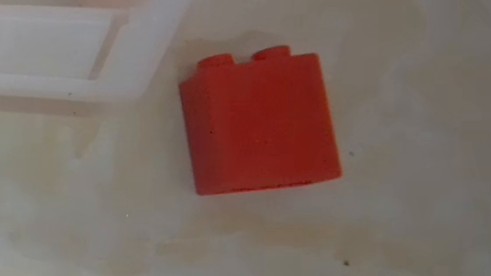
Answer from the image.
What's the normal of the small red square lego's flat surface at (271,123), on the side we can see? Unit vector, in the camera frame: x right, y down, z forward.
x=0.47, y=-0.21, z=-0.86
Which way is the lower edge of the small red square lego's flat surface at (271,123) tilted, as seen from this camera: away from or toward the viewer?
Toward the viewer
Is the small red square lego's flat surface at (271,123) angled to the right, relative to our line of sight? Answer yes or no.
Yes
